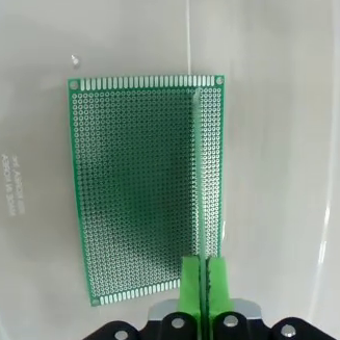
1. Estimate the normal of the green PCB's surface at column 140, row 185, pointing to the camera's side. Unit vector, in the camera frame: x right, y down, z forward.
(0.35, 0.24, -0.90)
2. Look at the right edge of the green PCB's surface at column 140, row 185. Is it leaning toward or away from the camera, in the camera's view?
Away
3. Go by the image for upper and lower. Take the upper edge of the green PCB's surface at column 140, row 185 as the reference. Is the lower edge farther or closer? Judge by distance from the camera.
Farther
